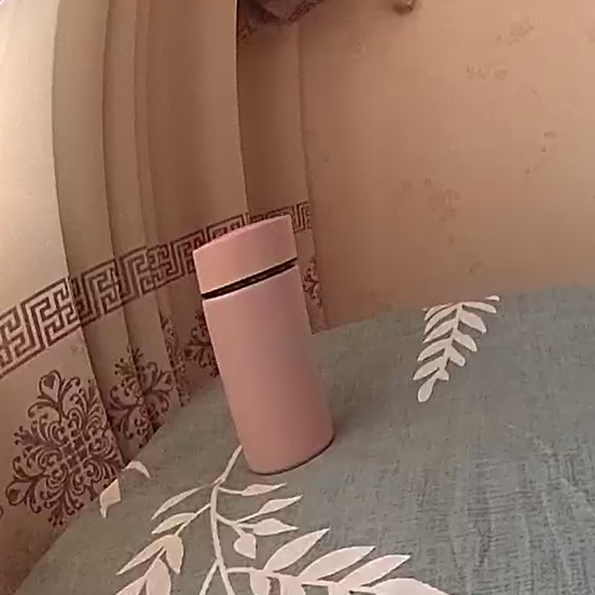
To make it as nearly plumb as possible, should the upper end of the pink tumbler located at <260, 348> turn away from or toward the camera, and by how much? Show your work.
Ends: upper <235, 230>; lower <294, 466>
Axis, lower to upper (right, down, forward): x=-0.26, y=-0.95, z=-0.16
Up: x=-0.26, y=-0.95, z=-0.15
Result: 0°
